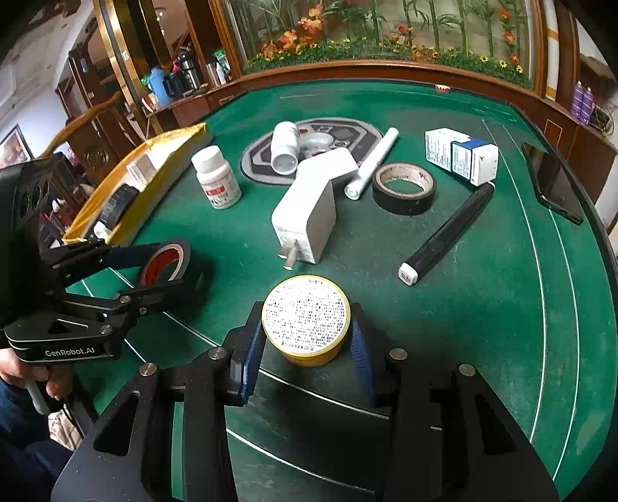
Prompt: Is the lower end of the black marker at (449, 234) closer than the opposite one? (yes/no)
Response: yes

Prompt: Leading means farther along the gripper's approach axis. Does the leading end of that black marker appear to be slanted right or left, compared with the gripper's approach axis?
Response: right

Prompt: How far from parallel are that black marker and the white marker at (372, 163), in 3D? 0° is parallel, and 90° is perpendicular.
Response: 23°

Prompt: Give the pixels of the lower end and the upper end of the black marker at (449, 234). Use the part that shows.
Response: (402, 281) and (492, 183)

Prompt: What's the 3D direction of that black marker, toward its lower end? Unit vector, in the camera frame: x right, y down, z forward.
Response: x=-0.80, y=0.55, z=-0.25

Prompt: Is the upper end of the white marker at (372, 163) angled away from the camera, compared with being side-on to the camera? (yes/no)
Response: yes

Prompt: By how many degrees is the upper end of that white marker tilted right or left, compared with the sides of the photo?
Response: 34° right

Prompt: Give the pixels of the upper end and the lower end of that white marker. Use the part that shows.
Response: (395, 128) and (348, 198)

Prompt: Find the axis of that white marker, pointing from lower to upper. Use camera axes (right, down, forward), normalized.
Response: x=0.51, y=-0.73, z=0.45

